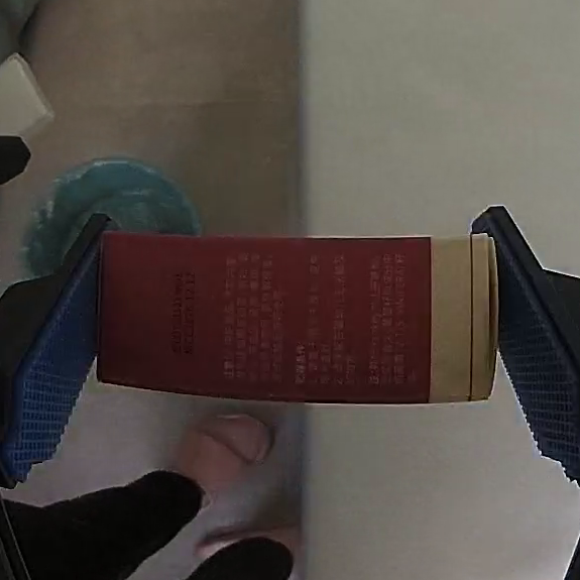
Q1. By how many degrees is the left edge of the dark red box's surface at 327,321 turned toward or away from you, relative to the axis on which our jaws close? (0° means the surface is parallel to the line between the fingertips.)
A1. 7° away.

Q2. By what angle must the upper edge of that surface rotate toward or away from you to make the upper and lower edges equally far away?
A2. Turn it 5° away from me.

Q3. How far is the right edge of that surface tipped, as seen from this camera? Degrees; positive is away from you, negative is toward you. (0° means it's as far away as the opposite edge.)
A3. -4

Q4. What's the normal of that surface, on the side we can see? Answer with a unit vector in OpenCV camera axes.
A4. [-0.13, 0.04, -0.99]

